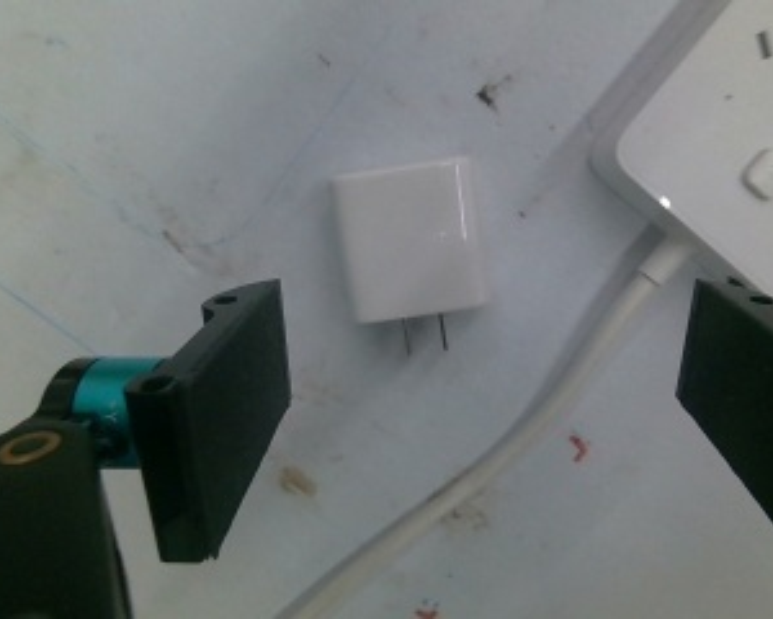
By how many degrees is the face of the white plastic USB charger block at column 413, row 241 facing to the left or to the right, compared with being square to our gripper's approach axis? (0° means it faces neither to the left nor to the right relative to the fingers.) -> Left by 2 degrees
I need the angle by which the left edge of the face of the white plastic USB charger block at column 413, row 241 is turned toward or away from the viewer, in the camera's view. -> Away by 4 degrees
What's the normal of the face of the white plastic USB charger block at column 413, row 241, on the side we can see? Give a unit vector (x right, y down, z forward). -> [-0.12, 0.22, -0.97]
